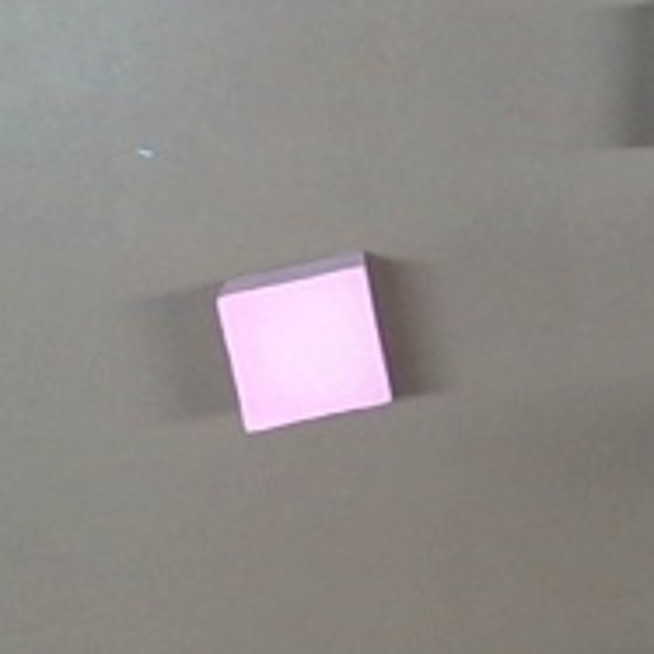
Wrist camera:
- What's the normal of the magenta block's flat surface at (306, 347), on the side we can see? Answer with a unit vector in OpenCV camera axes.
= [-0.03, 0.16, -0.99]
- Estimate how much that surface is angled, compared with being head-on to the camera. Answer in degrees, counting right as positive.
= -2
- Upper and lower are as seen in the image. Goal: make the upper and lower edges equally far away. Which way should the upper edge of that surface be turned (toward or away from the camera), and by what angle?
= Turn it away from the camera by 10 degrees.
